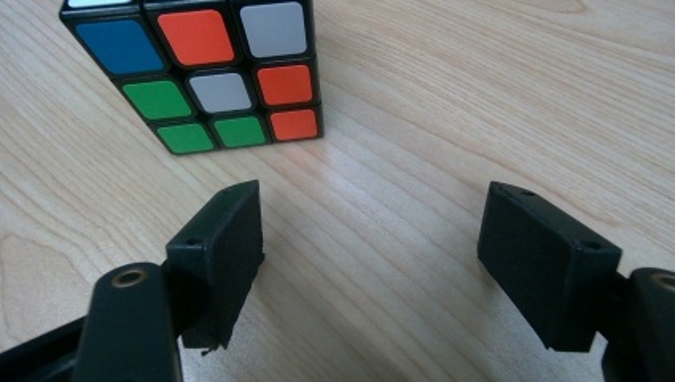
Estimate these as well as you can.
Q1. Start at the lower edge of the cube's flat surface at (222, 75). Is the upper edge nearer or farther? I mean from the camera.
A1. Nearer

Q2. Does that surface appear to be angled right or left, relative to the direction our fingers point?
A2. Right

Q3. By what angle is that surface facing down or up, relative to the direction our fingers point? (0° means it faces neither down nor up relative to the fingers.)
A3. 44° down

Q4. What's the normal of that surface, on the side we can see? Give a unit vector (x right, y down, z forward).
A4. [0.11, 0.87, -0.47]

